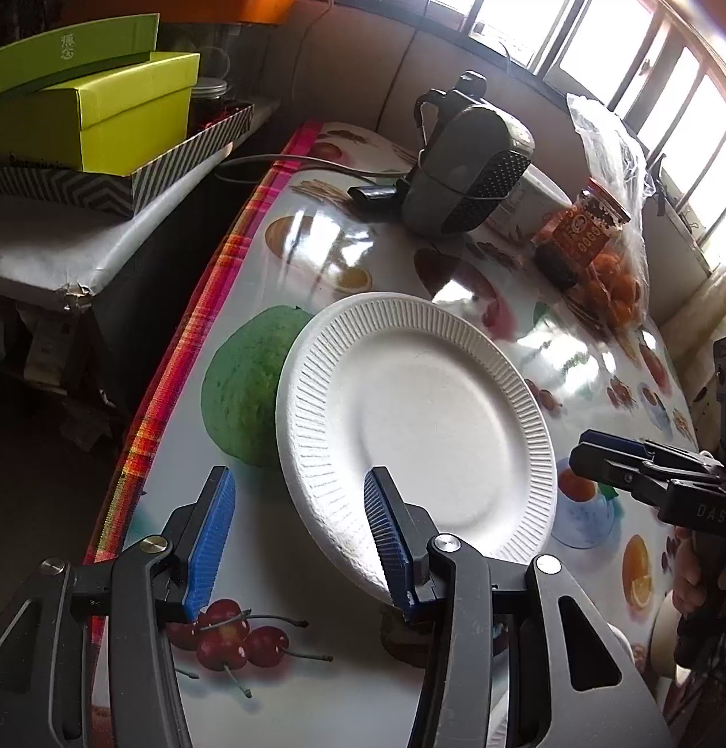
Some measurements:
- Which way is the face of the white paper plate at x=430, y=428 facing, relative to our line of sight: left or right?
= right
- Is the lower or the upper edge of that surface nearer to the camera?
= lower
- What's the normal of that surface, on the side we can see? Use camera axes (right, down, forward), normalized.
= (0.44, -0.50, -0.75)
